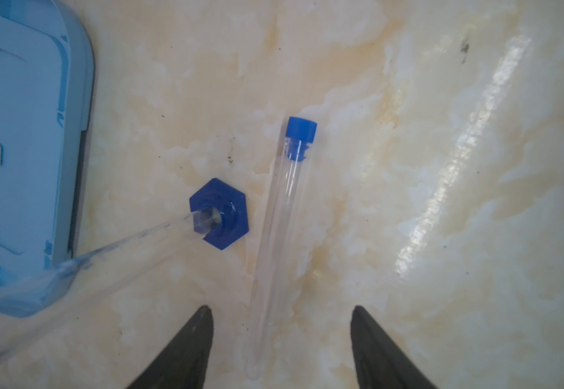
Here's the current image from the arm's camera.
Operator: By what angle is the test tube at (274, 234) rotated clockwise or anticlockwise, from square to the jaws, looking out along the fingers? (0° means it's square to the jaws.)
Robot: Clockwise by 11 degrees.
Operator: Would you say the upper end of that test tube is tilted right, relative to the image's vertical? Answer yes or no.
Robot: Yes.
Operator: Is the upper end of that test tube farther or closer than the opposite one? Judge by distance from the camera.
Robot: Closer.
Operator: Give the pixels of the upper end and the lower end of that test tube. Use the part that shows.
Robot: (296, 117) and (247, 376)
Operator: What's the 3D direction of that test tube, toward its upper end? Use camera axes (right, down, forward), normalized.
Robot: [0.19, -0.96, -0.22]
